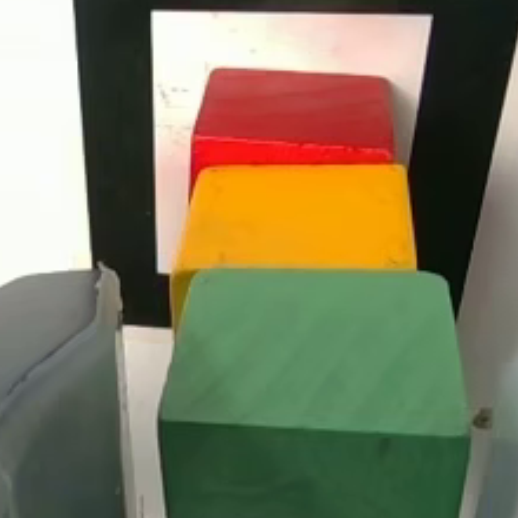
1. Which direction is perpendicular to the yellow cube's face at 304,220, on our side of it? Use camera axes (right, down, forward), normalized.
x=-0.02, y=-0.86, z=-0.50
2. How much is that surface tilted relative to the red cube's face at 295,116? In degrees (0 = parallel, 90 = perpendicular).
5 deg.
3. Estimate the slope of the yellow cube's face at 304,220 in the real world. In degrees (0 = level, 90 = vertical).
89 deg.
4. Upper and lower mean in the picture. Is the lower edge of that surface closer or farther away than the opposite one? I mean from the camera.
Closer.
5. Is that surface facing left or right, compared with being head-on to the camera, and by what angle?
0 deg.
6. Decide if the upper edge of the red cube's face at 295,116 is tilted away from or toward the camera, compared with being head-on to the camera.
Away.
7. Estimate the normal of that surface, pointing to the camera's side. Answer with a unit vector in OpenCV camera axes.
x=0.06, y=-0.85, z=-0.52
